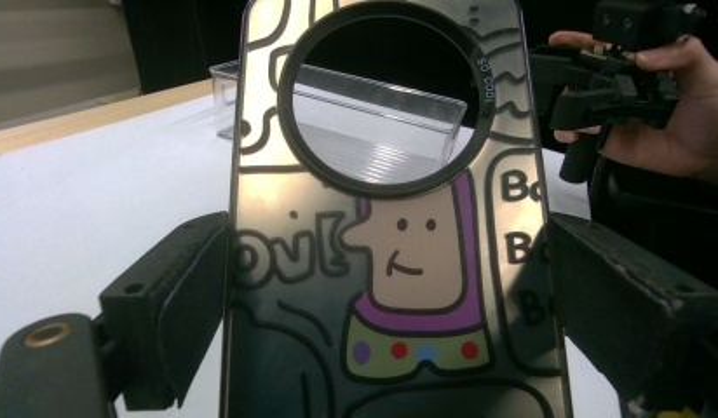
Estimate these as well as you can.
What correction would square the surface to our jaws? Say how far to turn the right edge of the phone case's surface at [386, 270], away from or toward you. 0 degrees
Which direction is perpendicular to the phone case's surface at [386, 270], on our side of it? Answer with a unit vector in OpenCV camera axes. x=0.03, y=-0.23, z=-0.97
